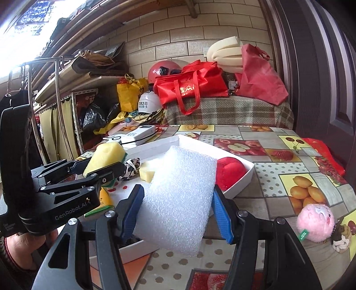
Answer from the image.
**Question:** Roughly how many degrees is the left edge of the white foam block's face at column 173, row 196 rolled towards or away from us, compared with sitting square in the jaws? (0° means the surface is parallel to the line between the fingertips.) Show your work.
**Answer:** Normal (right, down, forward): (0.00, -0.59, -0.81)
Line between the fingertips: (1.00, 0.00, 0.01)
Result: 1 degree away

